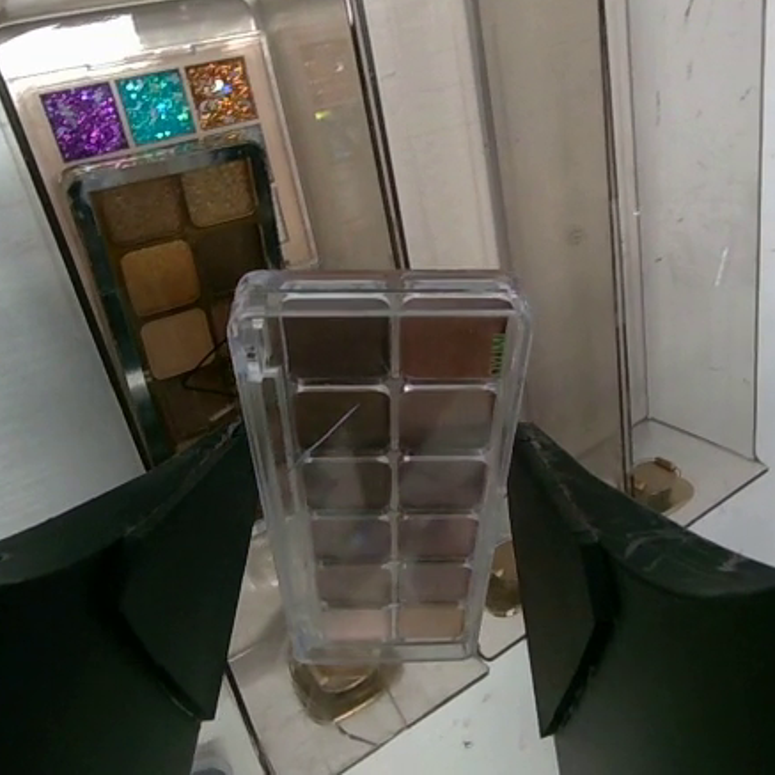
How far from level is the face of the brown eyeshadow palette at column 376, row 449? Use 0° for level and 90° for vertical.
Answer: 35°
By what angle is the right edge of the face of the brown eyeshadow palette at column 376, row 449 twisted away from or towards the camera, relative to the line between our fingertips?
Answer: away by 1°
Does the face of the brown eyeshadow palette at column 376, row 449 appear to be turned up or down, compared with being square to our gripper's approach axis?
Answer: up
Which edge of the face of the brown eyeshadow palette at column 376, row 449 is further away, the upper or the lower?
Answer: lower
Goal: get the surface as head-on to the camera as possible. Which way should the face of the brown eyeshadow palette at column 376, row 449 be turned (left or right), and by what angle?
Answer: turn it right by 2°
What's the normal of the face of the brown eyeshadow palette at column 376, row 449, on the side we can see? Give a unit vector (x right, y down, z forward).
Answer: [-0.01, 0.61, -0.80]
